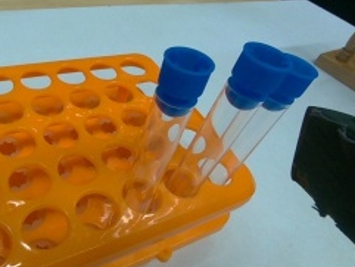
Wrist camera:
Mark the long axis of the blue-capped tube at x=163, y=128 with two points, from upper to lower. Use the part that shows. x=191, y=48 and x=134, y=209
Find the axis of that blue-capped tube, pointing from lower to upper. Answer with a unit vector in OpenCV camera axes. x=0.27, y=-0.66, z=-0.70
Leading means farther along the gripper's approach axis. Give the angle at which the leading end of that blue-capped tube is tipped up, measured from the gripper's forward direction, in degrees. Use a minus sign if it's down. -65
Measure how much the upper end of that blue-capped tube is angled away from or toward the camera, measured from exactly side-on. 48° toward the camera.
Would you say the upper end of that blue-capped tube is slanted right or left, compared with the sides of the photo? Right.
